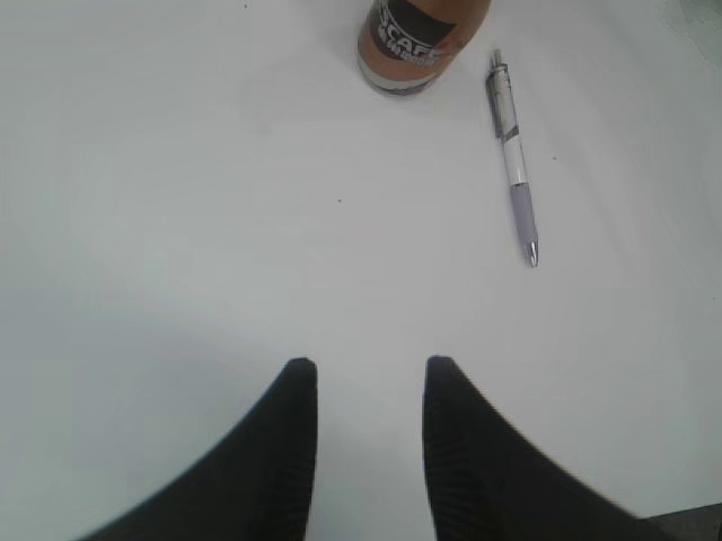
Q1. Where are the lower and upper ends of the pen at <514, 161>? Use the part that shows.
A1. <534, 266> and <493, 51>

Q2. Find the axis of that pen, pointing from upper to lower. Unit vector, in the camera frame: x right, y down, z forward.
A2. x=0.16, y=0.98, z=-0.07

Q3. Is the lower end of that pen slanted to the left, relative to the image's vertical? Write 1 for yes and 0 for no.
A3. 0

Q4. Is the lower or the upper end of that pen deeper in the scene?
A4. Upper.

